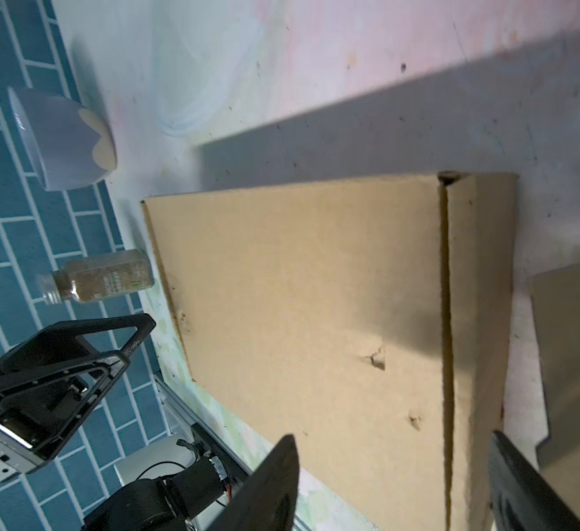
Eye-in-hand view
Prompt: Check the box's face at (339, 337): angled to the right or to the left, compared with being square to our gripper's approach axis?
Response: Left.

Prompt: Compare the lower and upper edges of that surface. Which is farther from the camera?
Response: Lower.

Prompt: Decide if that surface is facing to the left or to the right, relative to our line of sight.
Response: Left.

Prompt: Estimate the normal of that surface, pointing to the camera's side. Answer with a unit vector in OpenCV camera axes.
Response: (-0.80, 0.24, -0.54)

